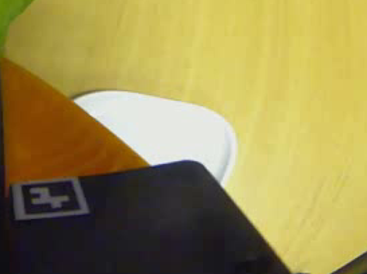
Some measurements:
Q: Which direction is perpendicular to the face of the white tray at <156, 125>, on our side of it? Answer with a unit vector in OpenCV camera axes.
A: [0.24, 0.08, -0.97]
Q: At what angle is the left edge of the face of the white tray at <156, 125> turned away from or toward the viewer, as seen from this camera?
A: Toward by 10 degrees
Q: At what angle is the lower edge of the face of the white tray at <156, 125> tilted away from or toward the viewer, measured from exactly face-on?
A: Away by 3 degrees
